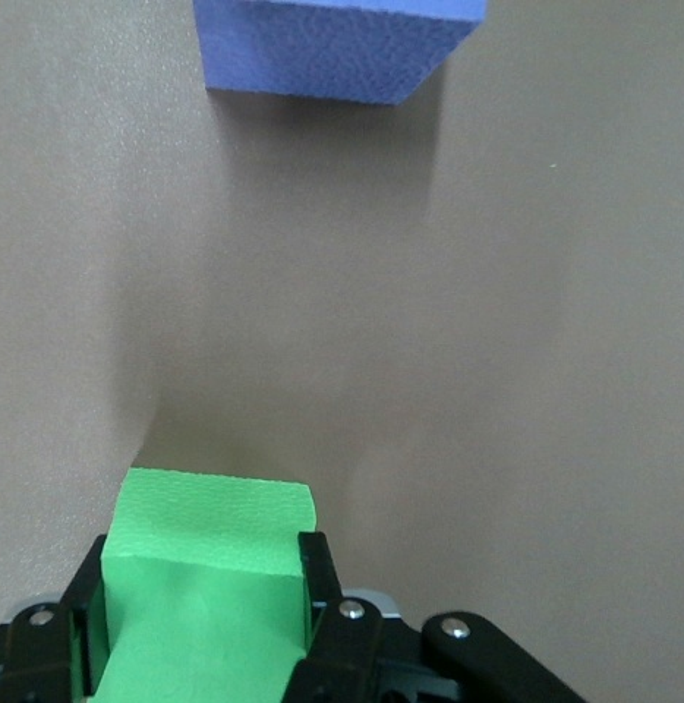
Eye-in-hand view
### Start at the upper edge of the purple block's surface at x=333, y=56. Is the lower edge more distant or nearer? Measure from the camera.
more distant

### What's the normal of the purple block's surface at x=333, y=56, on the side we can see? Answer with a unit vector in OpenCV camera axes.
(-0.10, 0.99, 0.12)

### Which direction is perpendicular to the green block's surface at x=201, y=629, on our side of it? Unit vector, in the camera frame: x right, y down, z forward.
(0.16, 0.04, -0.99)

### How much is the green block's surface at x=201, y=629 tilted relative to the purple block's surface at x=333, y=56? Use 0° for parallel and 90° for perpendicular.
84 degrees

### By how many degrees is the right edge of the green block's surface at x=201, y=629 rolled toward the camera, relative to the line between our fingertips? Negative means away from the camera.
1

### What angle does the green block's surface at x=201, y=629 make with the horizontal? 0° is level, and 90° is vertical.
7 degrees

